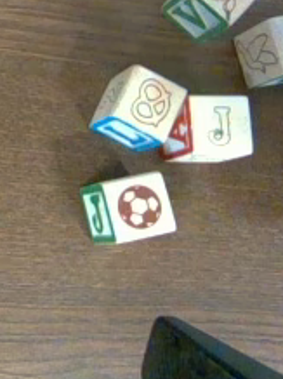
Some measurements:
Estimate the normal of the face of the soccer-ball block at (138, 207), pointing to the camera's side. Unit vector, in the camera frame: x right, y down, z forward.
(0.44, -0.10, -0.89)
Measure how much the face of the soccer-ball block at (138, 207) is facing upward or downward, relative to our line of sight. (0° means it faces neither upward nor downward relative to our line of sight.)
upward by 5 degrees
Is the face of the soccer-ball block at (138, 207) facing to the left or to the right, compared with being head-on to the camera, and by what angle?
to the right by 26 degrees
